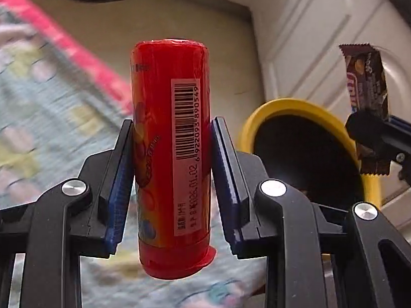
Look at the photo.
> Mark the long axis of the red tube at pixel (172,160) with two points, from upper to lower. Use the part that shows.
(172,39) and (172,279)
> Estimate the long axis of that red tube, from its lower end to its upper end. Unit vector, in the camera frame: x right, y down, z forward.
[0.01, -0.98, -0.20]
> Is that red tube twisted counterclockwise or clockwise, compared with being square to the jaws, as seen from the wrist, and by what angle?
0°
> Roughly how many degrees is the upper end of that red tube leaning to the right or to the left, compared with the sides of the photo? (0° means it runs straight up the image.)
0°
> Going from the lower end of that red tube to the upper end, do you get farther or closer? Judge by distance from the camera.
Closer
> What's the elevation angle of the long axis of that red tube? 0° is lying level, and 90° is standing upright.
39°
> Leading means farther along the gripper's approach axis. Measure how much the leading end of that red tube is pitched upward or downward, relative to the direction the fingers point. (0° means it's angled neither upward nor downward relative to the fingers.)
Up by 68°
